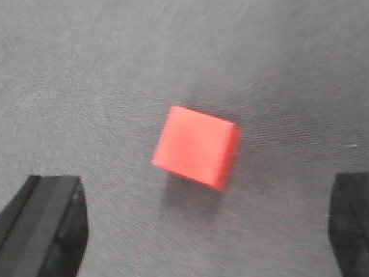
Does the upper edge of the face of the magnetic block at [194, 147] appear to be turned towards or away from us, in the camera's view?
Away from us
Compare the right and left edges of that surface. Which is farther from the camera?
The left edge
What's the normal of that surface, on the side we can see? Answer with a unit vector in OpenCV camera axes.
[-0.23, -0.23, -0.95]
